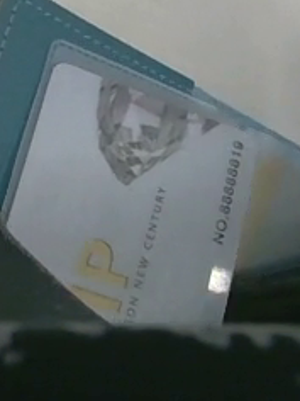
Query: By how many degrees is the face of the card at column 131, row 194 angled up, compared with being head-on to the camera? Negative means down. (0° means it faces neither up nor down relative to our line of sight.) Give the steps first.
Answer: Normal (right, down, forward): (0.74, 0.07, -0.67)
Result: -5
